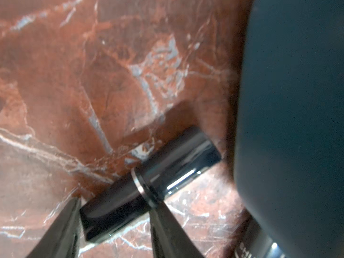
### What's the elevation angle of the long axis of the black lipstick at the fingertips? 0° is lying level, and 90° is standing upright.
2°

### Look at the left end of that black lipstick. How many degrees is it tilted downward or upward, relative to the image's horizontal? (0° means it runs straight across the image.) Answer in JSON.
{"direction": "down", "degrees": 36}

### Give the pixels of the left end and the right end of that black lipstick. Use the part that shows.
column 83, row 232 and column 209, row 139

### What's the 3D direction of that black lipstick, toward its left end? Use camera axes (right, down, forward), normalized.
[-0.79, 0.60, -0.12]

